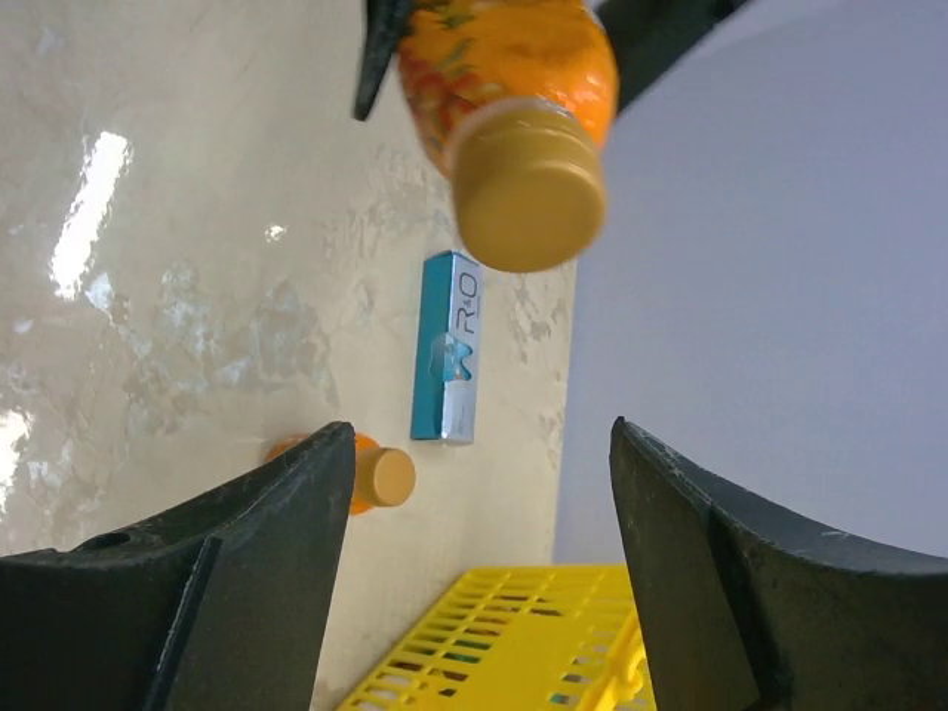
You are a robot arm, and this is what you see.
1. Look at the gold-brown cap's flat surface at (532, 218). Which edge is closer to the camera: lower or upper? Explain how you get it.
Normal (right, down, forward): (0.03, 0.73, -0.68)
Result: the upper edge
